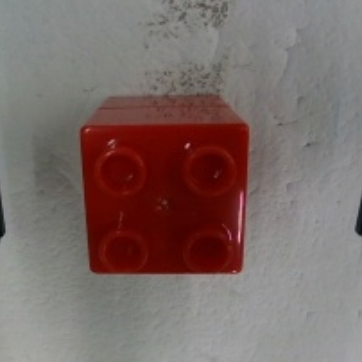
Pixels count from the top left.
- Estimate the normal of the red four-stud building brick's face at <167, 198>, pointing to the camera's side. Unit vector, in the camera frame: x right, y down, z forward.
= x=0.06, y=0.32, z=-0.95
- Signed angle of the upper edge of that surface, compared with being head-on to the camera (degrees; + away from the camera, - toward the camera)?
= -21
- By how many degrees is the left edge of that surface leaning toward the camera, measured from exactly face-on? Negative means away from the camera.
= 2
